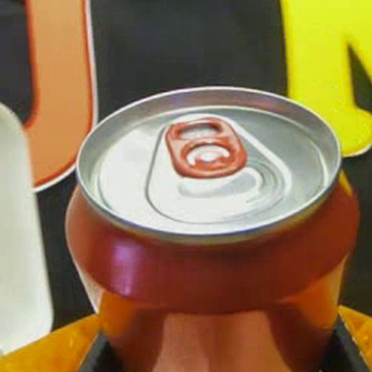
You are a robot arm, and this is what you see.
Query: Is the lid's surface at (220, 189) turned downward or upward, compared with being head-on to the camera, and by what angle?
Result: upward by 37 degrees
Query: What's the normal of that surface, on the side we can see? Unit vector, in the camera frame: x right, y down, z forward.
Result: (-0.03, -0.61, -0.79)
